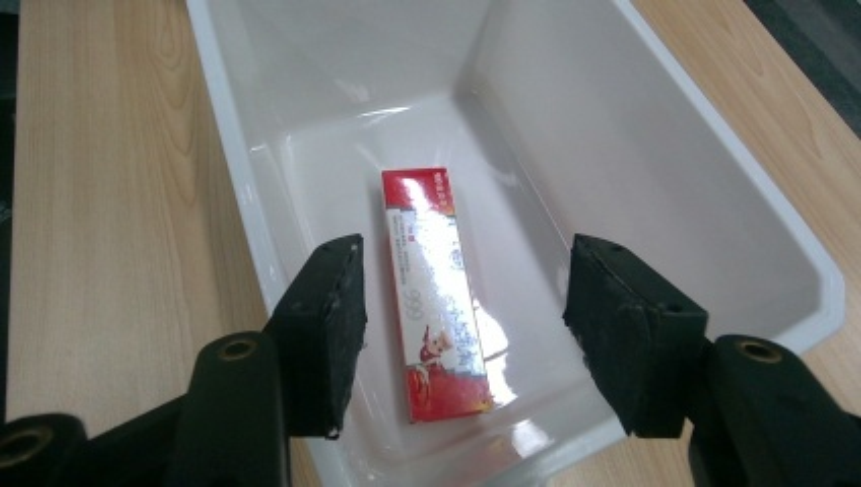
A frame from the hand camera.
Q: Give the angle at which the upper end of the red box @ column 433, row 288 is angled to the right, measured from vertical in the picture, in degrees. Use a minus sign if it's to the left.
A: -9
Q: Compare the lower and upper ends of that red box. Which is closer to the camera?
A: lower
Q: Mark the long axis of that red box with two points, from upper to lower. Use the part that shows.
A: column 413, row 166 and column 453, row 417
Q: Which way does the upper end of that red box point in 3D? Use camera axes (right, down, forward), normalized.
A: [-0.15, -0.92, 0.37]
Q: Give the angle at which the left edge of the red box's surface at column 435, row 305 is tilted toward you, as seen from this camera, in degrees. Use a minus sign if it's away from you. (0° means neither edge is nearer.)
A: 7
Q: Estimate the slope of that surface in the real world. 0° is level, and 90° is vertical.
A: 2°
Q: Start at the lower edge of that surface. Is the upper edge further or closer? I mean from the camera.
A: further
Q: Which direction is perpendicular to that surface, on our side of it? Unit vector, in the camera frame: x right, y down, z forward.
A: [0.11, -0.39, -0.91]
